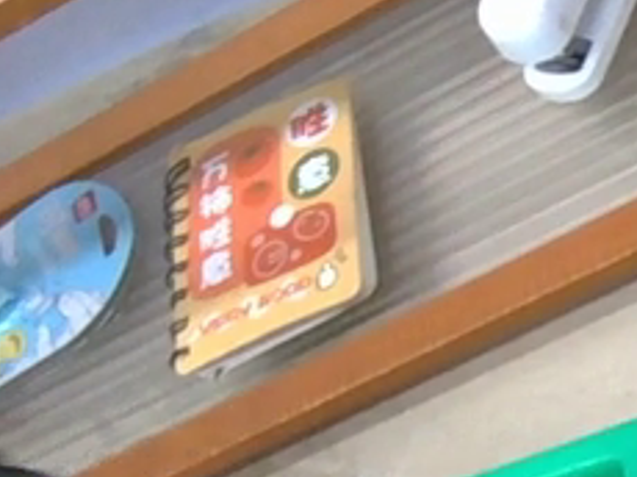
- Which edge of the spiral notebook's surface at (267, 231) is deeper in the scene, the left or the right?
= left
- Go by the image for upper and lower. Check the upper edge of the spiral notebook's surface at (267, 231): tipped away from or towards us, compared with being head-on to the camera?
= away
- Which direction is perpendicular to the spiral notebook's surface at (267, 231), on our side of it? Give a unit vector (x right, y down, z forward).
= (-0.62, -0.51, -0.59)
